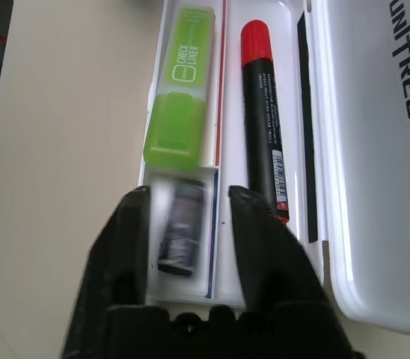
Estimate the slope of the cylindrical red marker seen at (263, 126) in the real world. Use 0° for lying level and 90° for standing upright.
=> 0°
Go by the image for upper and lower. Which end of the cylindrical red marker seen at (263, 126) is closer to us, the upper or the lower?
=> lower
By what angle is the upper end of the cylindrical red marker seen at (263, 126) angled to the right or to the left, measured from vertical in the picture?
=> left by 6°
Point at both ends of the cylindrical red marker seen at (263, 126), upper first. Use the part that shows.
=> (252, 21) and (272, 223)
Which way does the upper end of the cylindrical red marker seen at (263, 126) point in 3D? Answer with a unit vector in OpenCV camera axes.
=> (-0.03, -0.95, 0.30)
